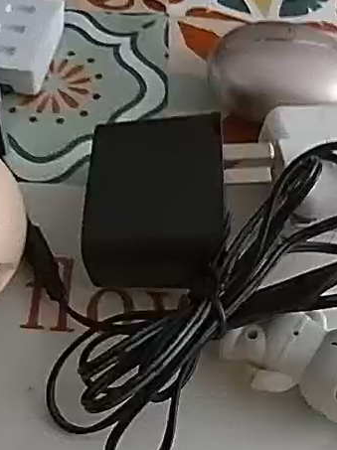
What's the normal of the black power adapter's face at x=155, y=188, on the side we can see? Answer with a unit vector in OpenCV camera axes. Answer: x=-0.11, y=-0.54, z=-0.84
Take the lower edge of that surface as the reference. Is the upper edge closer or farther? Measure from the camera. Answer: Farther.
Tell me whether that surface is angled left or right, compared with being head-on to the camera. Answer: Left.
